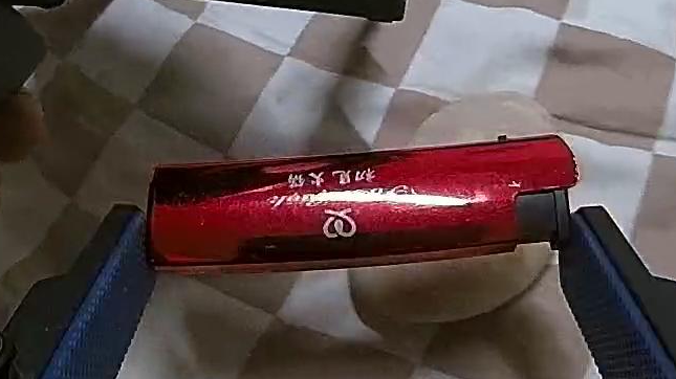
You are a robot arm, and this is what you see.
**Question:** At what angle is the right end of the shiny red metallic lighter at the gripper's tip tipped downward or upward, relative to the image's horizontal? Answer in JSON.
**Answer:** {"direction": "up", "degrees": 7}

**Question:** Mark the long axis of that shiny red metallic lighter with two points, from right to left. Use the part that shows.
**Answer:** (577,177) and (147,231)

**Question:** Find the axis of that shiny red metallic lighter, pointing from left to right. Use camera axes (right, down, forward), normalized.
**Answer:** (0.99, -0.12, -0.02)

